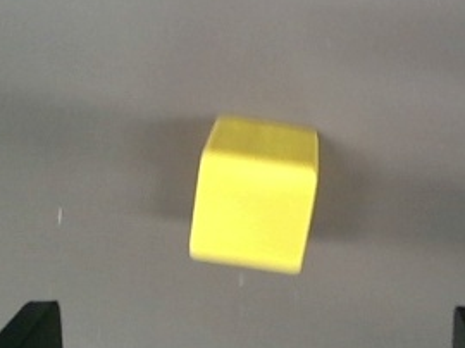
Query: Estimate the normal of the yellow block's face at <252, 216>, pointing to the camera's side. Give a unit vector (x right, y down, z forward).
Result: x=-0.13, y=0.36, z=-0.92
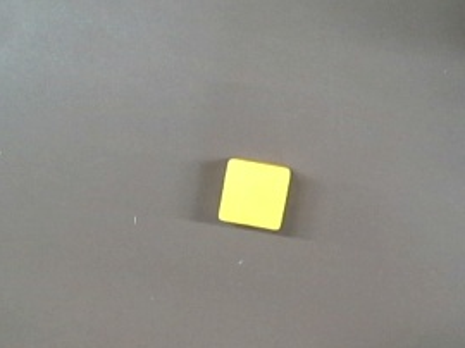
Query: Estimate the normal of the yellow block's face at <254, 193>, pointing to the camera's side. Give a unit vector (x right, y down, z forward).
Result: x=-0.05, y=0.01, z=-1.00
